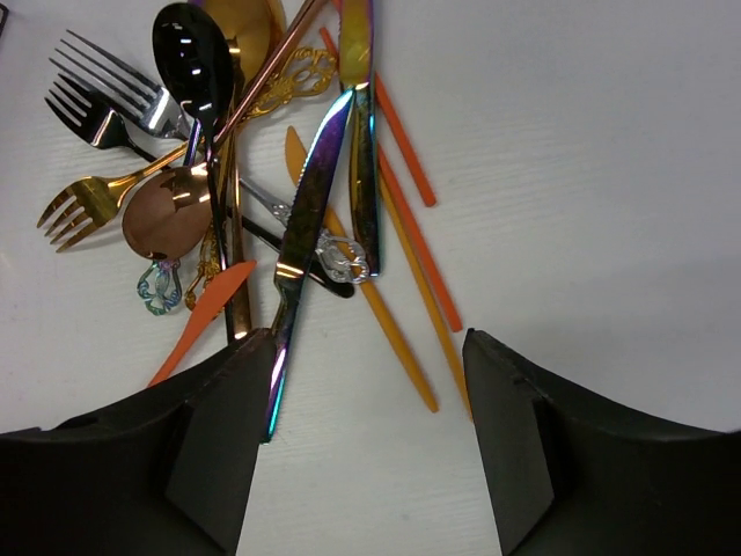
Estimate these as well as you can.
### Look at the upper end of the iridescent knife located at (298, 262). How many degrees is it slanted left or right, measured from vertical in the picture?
11° right

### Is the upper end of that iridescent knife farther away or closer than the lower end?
Closer

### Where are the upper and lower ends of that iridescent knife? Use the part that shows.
(335, 83) and (263, 441)

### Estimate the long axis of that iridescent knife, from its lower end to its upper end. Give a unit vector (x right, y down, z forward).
[0.22, -0.96, -0.19]

